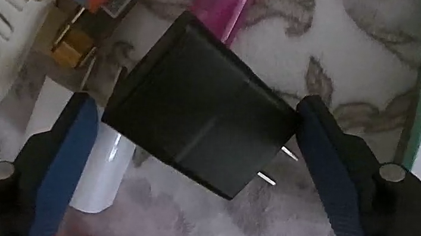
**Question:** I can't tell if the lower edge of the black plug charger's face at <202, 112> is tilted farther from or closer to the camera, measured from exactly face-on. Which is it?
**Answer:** Farther from the camera

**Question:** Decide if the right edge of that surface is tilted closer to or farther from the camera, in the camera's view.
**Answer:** Farther from the camera

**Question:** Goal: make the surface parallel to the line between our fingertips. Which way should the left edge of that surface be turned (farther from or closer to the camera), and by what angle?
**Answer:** Turn it 7 deg farther from the camera

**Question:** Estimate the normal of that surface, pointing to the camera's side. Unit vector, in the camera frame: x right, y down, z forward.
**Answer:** [0.18, 0.39, -0.90]

